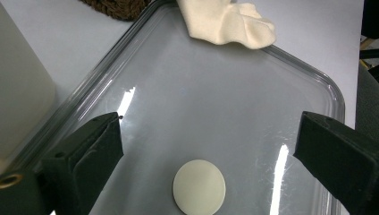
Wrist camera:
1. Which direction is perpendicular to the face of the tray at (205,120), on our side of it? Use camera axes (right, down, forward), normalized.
x=0.24, y=-0.36, z=-0.90
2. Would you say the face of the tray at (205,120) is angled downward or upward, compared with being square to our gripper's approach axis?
up
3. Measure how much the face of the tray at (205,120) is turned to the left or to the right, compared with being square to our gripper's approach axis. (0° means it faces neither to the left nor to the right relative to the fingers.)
18 degrees right
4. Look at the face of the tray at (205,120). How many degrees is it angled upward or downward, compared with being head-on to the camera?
19 degrees up
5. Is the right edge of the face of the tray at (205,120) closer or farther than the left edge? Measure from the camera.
farther
